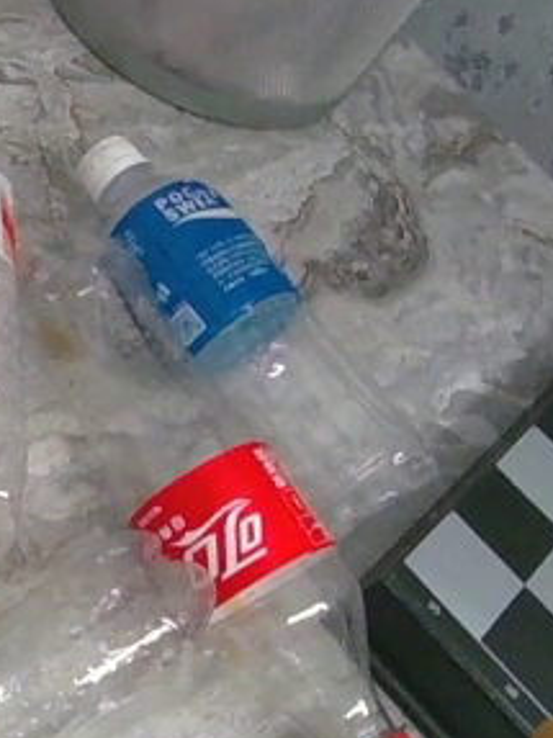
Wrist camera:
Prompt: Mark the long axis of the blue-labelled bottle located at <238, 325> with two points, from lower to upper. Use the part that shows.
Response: <392, 507> and <89, 150>

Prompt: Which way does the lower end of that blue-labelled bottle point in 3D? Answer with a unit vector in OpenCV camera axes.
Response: (0.62, 0.75, -0.23)

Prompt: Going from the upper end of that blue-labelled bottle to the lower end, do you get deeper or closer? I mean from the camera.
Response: Closer

